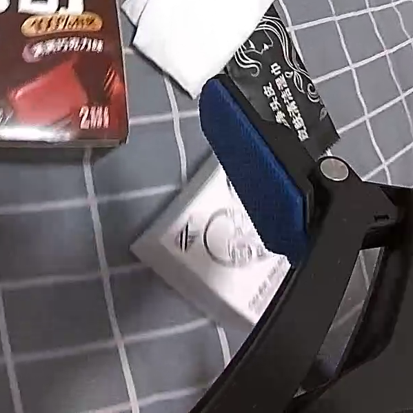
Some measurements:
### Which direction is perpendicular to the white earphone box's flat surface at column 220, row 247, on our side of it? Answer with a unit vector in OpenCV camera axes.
x=0.45, y=-0.15, z=-0.88

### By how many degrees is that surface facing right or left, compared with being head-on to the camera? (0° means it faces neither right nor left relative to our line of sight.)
Right by 29°

